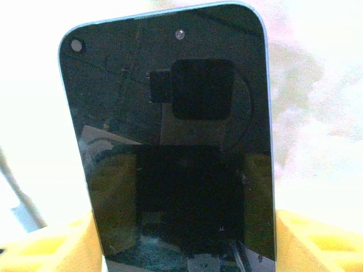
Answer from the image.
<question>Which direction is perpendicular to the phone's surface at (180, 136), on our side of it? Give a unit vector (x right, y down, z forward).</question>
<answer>[-0.06, 0.21, -0.98]</answer>
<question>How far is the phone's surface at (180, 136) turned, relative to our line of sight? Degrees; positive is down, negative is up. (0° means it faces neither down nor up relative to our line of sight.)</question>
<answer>12</answer>
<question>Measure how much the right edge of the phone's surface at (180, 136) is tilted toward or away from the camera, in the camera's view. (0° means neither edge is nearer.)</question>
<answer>toward the camera by 4°</answer>
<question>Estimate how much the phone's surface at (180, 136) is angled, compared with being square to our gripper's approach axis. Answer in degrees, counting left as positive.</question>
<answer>3</answer>
